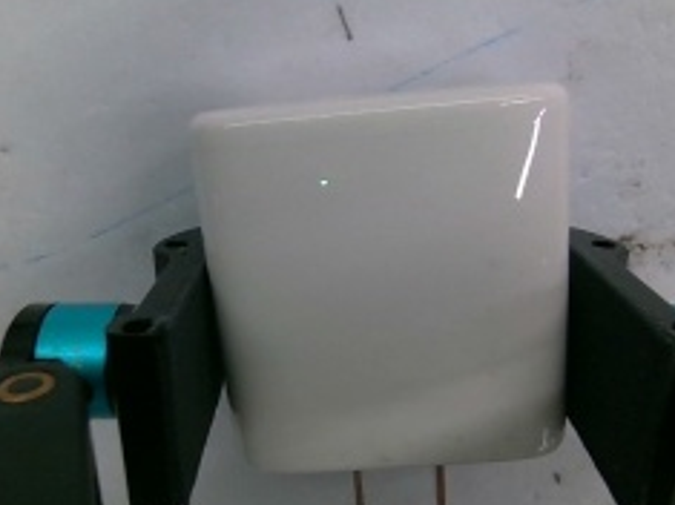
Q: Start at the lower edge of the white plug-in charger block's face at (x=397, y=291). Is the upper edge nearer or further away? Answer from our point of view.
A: Nearer.
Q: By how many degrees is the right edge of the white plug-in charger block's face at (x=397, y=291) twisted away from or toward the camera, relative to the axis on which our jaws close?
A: 2 degrees toward.
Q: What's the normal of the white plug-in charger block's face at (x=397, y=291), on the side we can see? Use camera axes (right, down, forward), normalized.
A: (-0.01, 0.23, -0.97)
